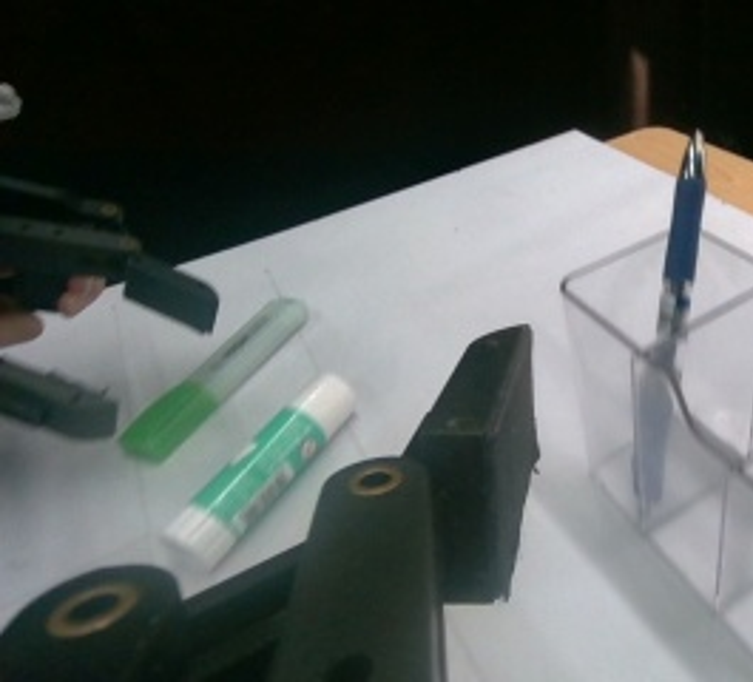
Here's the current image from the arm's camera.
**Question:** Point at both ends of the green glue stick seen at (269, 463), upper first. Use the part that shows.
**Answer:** (346, 384) and (181, 554)

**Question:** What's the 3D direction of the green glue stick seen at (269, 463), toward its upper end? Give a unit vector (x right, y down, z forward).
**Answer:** (0.58, -0.61, 0.53)

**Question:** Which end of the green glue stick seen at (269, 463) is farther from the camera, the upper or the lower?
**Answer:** the upper end

